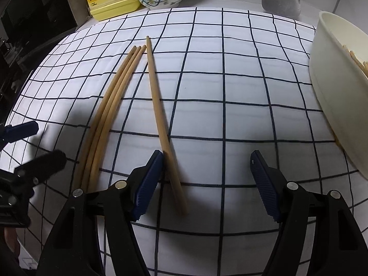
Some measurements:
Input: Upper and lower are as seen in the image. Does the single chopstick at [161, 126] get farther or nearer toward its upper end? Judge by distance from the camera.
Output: farther
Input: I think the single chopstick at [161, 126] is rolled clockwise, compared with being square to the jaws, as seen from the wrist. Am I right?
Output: no
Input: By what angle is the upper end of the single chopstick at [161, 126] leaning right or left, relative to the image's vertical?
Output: left by 12 deg
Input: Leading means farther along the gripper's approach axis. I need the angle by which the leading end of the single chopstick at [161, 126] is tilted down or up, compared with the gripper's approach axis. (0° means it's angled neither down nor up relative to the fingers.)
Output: up by 45 deg
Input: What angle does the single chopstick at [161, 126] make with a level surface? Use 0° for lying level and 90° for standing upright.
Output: 0 deg
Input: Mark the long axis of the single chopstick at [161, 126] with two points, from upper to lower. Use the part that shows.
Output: [148, 36] and [186, 215]
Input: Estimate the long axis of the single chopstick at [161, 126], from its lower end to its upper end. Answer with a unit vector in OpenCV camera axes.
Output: [-0.26, -0.88, 0.40]
